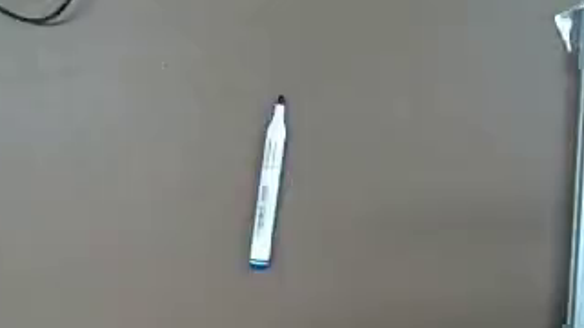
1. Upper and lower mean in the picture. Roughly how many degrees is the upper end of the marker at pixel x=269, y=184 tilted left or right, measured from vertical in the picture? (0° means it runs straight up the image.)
8° right
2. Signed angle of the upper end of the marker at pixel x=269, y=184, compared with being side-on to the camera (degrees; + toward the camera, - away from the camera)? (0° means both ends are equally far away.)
-1
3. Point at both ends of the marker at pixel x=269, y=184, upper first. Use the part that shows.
x=281, y=97 and x=258, y=269
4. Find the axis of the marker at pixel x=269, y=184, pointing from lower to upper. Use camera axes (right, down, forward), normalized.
(0.13, -0.99, 0.04)
